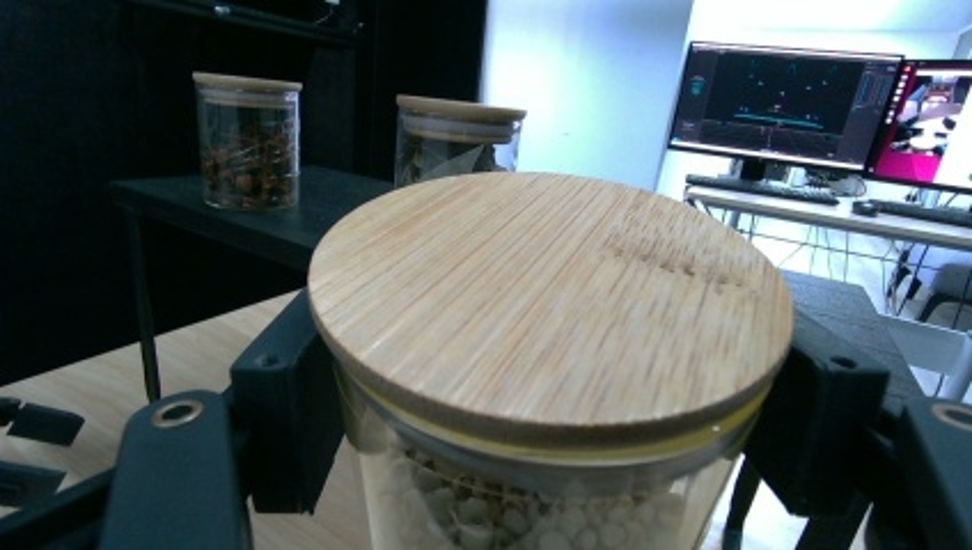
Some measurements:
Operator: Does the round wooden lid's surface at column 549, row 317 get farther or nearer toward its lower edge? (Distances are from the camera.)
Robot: Nearer.
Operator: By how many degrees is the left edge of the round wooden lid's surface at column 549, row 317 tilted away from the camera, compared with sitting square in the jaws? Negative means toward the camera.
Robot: -1
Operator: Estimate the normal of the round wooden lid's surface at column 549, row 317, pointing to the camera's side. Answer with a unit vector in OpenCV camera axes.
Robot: x=0.03, y=-0.85, z=-0.53
